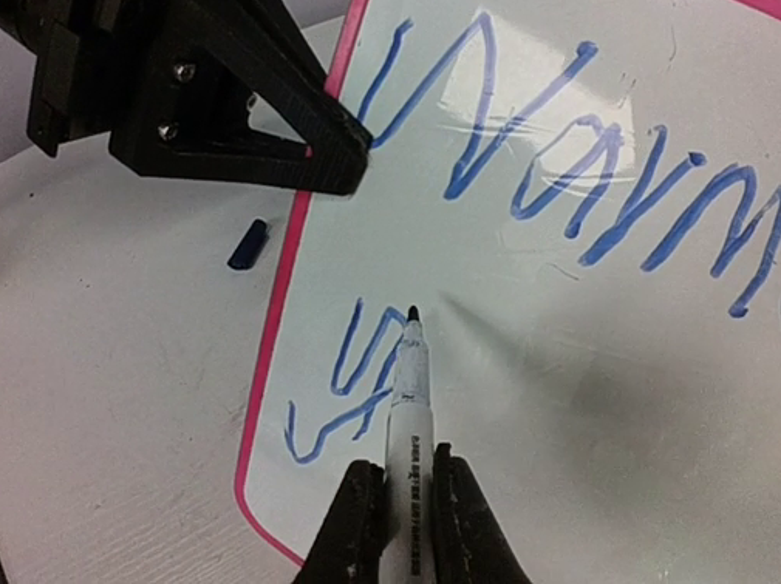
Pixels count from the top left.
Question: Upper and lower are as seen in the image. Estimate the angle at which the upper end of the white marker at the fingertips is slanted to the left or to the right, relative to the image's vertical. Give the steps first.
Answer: Ends: upper (410, 306); lower (409, 583)
Result: 0 degrees

